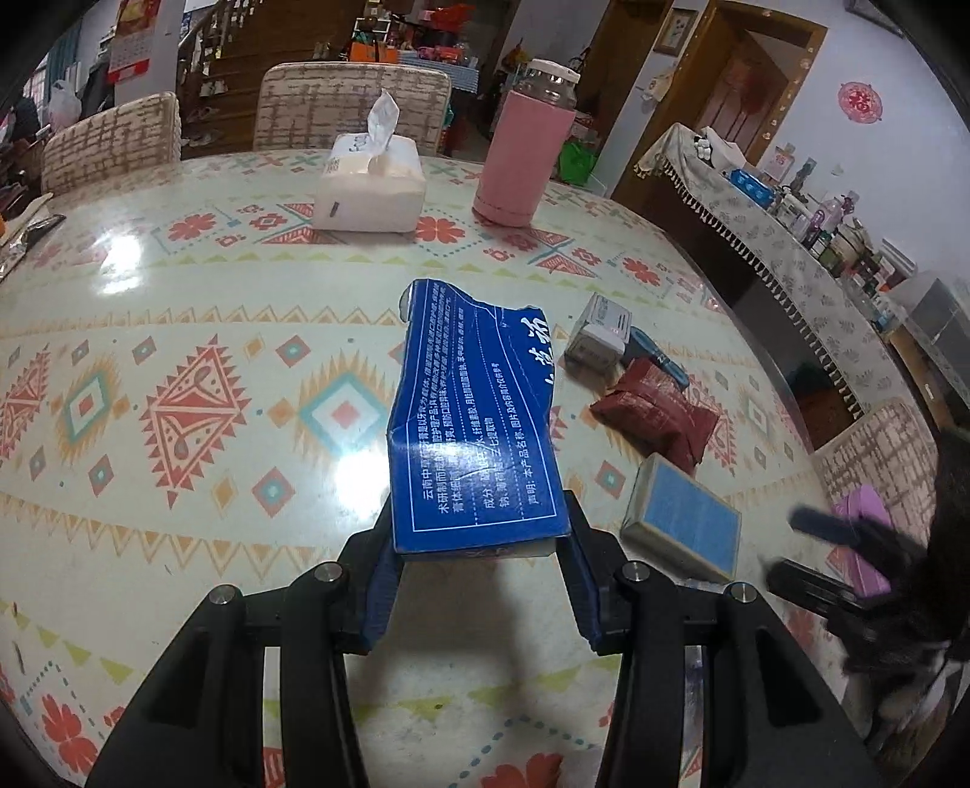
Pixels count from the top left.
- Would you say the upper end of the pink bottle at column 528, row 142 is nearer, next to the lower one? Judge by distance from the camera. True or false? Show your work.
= Ends: upper column 559, row 65; lower column 497, row 223
Axis, lower to upper (right, down, forward): x=0.28, y=-0.60, z=-0.75
Result: True.
